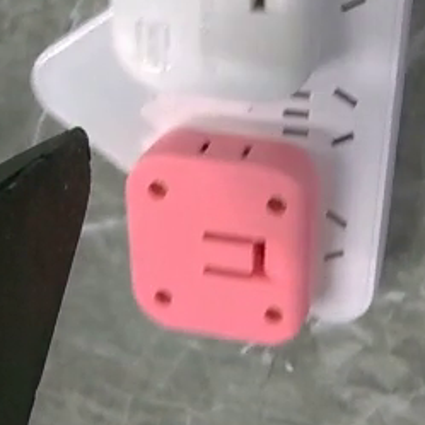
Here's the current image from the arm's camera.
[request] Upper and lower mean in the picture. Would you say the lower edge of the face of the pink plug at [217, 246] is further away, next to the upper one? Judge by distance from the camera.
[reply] yep
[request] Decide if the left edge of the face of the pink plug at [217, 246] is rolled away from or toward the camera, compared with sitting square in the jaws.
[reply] away from the camera
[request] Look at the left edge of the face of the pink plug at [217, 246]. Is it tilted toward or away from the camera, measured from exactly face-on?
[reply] away from the camera
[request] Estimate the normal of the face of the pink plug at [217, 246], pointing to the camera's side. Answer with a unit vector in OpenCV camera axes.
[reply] [-0.28, 0.52, -0.81]
